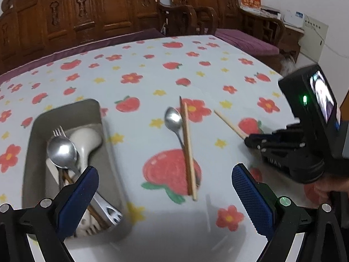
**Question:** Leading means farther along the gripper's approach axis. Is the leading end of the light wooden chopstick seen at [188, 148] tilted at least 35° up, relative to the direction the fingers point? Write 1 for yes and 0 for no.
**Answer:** 0

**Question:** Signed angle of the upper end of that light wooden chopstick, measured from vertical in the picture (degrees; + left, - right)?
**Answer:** 5

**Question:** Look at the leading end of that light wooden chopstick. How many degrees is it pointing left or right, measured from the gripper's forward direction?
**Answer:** right by 1°

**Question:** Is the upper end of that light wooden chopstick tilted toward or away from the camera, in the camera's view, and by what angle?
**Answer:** away by 42°

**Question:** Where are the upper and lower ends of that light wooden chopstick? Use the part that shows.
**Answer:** [182, 96] and [192, 201]

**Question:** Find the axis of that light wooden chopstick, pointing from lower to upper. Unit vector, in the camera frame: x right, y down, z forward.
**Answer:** x=-0.02, y=-0.72, z=0.69

